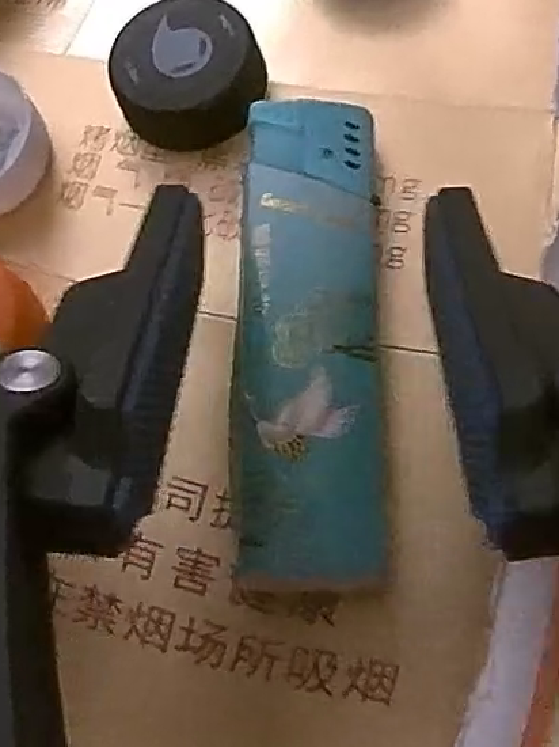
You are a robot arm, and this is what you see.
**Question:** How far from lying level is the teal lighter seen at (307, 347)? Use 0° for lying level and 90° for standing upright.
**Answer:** 4°.

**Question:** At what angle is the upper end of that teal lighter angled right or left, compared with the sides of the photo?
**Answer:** 0°.

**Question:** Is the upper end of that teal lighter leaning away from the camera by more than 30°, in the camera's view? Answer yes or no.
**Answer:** No.

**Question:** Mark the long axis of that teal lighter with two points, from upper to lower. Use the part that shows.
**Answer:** (306, 99) and (309, 590)

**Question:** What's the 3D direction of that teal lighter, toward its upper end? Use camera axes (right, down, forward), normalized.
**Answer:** (0.01, -0.98, 0.21)

